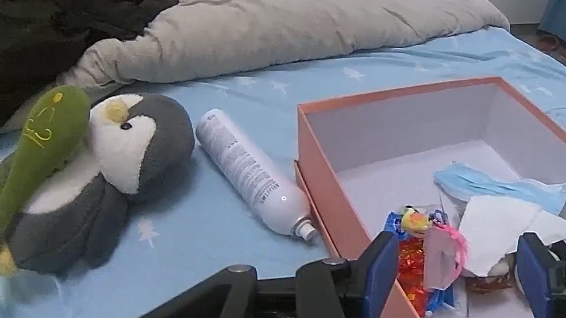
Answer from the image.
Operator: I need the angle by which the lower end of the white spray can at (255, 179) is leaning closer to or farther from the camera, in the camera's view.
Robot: 36° closer to the camera
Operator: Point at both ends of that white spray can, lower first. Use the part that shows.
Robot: (312, 241) and (202, 115)
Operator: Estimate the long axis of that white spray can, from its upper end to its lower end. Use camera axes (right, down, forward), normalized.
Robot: (0.59, 0.59, -0.55)
